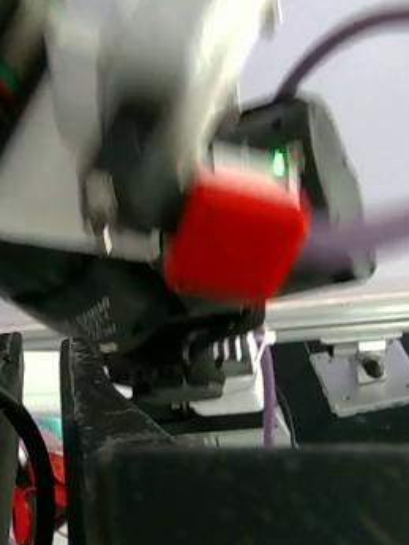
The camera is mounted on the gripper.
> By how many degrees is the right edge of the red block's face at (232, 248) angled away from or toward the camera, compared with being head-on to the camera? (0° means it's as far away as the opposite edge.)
0°.
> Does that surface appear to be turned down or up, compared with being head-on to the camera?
Down.
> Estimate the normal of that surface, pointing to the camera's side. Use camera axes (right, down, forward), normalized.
[-0.04, 0.61, -0.79]
